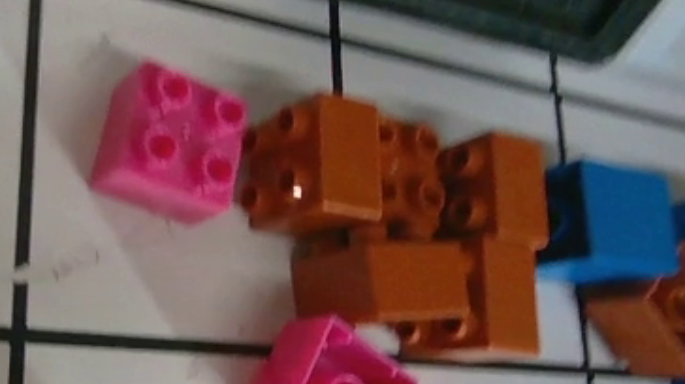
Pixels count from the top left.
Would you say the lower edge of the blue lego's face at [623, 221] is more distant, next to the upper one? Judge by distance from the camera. no
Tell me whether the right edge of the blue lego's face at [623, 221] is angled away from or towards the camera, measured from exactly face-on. away
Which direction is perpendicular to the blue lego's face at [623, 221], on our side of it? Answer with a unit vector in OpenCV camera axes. x=0.64, y=-0.24, z=-0.74
